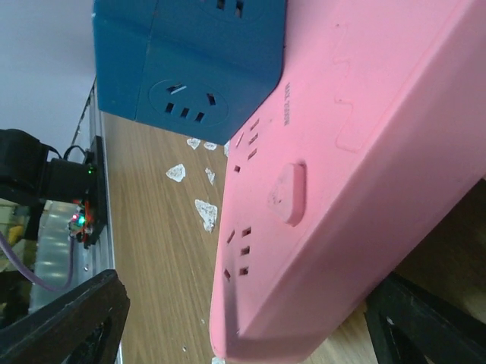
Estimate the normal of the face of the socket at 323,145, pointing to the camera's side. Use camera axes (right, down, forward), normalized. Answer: (-0.90, -0.21, -0.37)
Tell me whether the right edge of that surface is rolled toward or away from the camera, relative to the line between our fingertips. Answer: toward
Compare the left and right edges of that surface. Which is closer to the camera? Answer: right
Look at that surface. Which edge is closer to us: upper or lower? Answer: lower
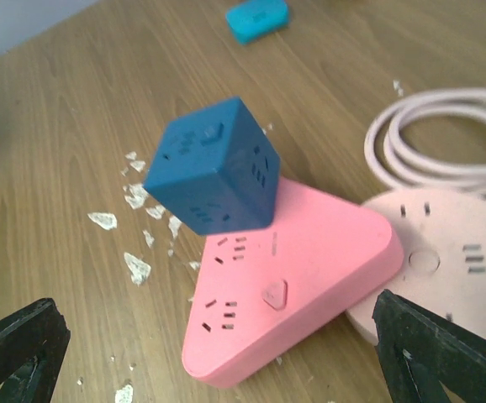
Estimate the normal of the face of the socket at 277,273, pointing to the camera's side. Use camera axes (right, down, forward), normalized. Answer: (-0.47, -0.54, -0.69)
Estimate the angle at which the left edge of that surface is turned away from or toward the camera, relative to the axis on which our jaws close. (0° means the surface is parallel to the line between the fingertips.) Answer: 31 degrees away
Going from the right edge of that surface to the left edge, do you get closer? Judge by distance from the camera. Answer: no
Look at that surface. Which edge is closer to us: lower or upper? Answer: lower
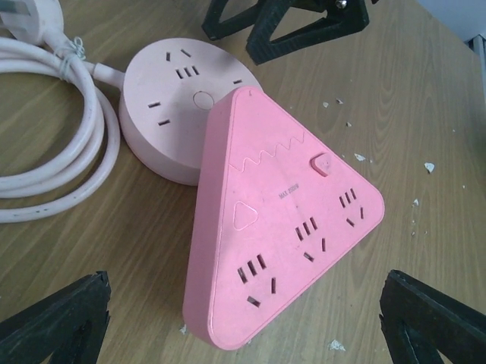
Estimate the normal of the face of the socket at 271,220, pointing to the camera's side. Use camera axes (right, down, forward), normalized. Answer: (0.52, -0.20, -0.83)
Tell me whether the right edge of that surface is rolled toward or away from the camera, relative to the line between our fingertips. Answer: away
